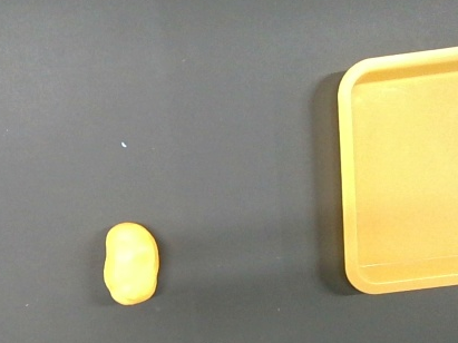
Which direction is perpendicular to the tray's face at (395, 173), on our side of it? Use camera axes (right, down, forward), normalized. [0.27, 0.08, -0.96]
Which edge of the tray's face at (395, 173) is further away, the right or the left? the right edge
